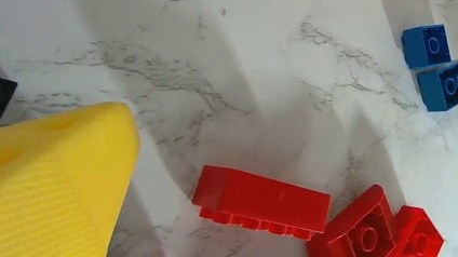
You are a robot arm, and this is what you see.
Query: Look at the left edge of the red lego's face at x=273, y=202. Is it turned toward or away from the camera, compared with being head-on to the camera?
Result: toward the camera
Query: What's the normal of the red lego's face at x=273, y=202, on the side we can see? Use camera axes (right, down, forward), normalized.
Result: x=0.42, y=0.01, z=-0.91
